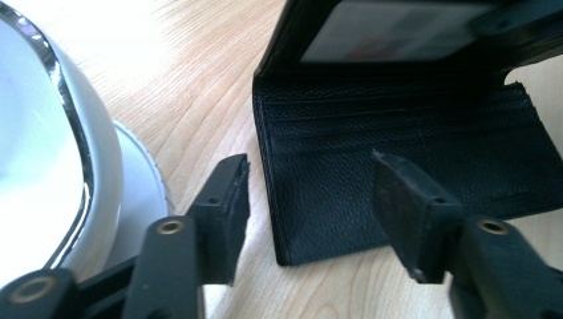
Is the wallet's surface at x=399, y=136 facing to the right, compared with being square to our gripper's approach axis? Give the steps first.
Normal (right, down, forward): (0.14, -0.37, -0.92)
Fingers: (0.00, -0.32, 0.95)
Result: Yes.
